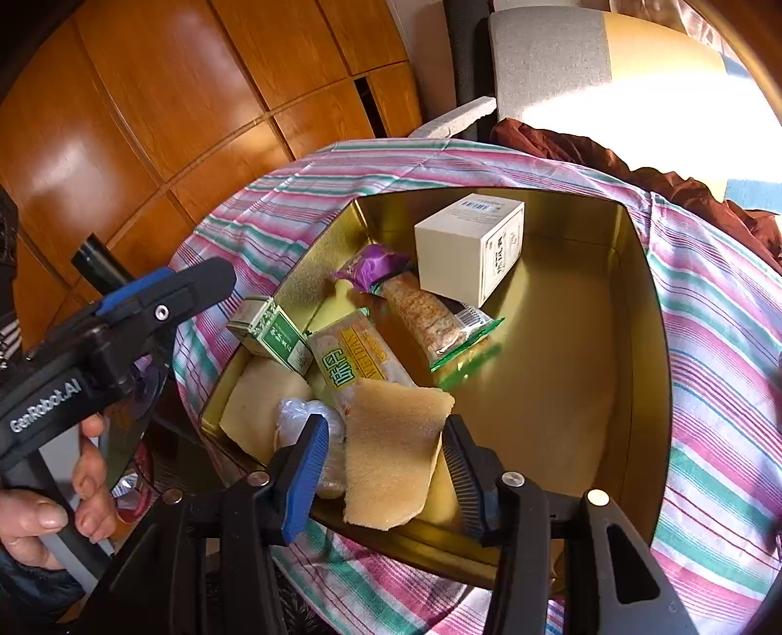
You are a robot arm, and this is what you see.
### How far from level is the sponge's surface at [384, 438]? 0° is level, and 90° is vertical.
11 deg

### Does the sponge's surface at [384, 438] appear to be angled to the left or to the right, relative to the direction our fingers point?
to the left

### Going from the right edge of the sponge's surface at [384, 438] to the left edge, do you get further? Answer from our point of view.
yep

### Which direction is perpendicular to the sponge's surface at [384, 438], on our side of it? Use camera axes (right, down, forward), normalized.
(-0.29, -0.46, -0.84)

